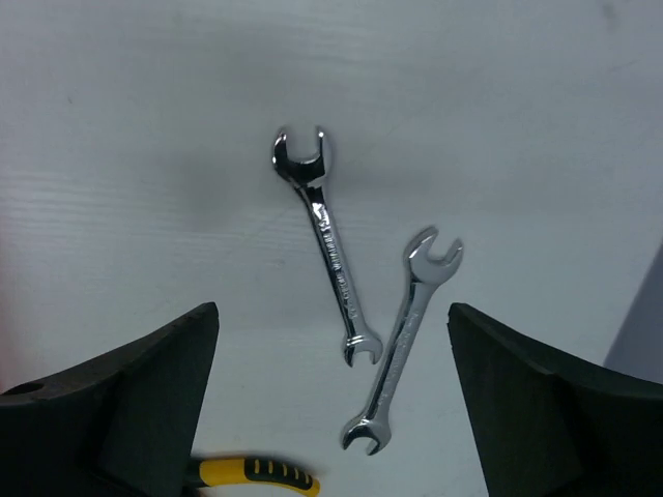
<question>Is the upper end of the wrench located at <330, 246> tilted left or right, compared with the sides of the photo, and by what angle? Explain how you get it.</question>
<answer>Ends: upper <291, 126>; lower <368, 365>
Result: left by 18°</answer>
